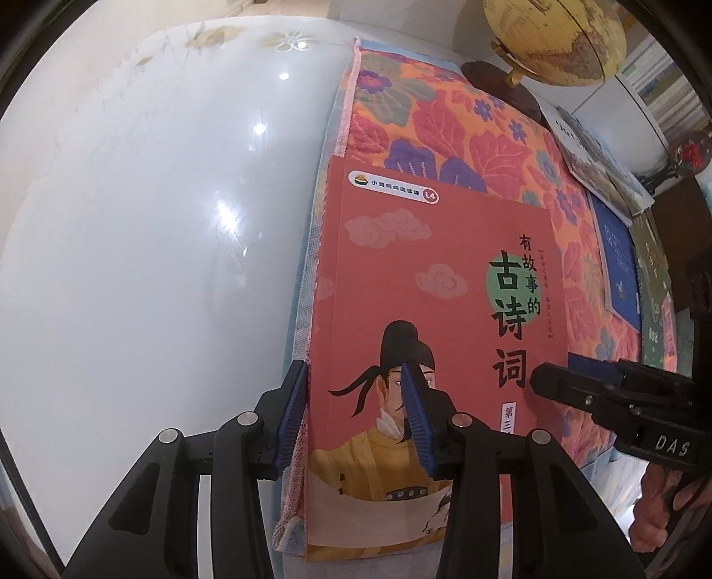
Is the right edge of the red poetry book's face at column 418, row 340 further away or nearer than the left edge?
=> further away
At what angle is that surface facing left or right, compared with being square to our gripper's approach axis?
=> 11° right
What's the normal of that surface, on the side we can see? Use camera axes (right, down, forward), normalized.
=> (0.19, -0.28, -0.94)
